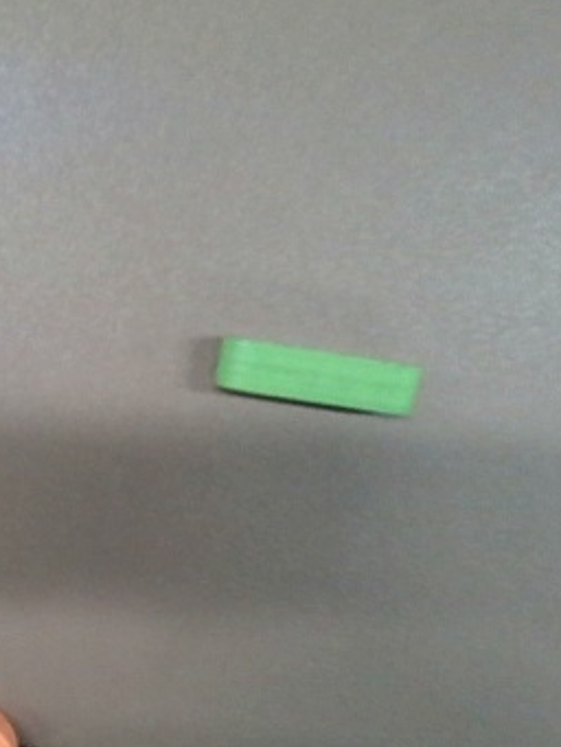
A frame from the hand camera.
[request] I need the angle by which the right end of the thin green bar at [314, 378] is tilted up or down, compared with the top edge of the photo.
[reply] Down by 9°.
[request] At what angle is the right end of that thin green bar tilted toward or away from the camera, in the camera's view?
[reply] Away by 19°.
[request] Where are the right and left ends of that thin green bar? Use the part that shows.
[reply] [417, 394] and [218, 363]
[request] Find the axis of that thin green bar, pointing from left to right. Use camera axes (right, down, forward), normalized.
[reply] x=0.94, y=0.17, z=0.29
